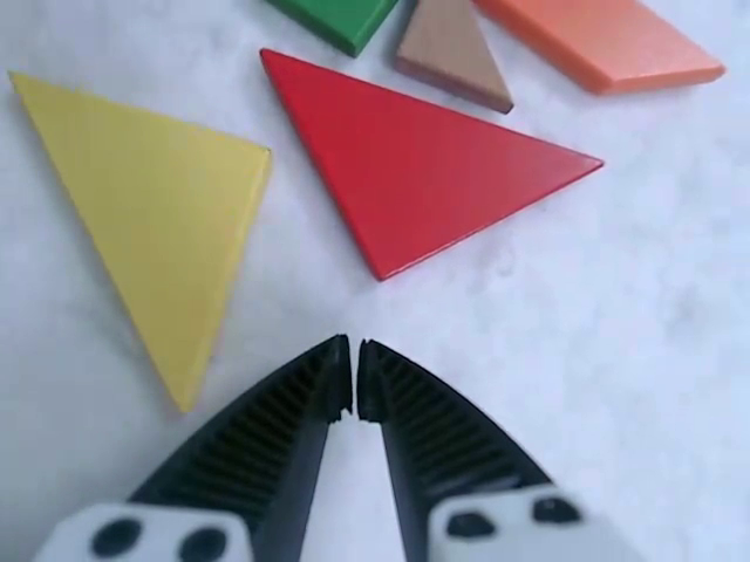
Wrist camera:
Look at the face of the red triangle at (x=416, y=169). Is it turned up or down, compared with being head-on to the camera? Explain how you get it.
Normal (right, down, forward): [0.03, -0.11, -0.99]
Result: Up
